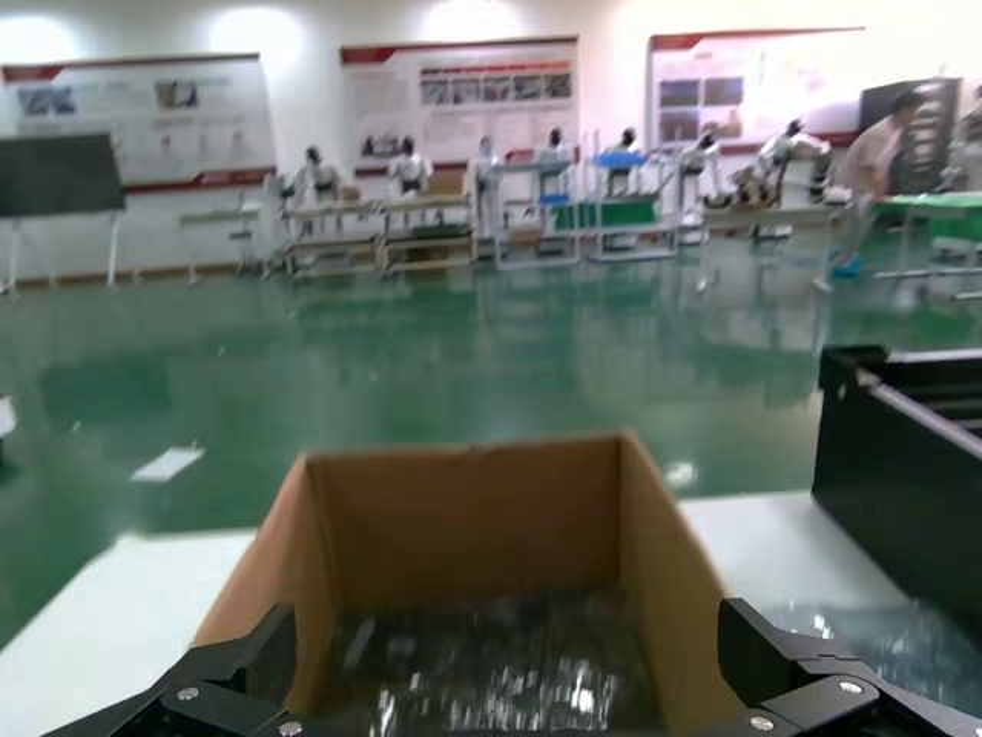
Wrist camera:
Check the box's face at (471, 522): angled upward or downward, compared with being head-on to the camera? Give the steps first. Normal (right, down, forward): (0.02, 0.31, -0.95)
Result: downward
